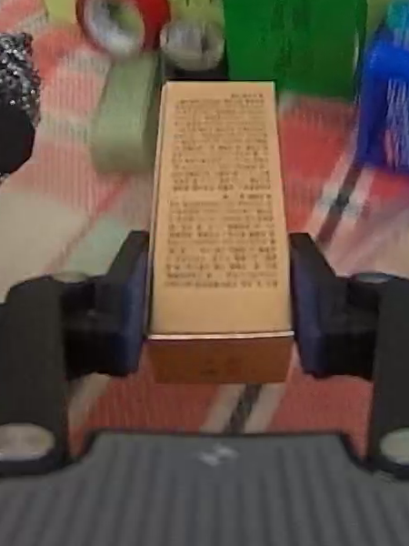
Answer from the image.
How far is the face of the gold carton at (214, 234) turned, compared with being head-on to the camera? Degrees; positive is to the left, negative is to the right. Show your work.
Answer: Normal (right, down, forward): [-0.05, -0.51, -0.86]
Result: 3
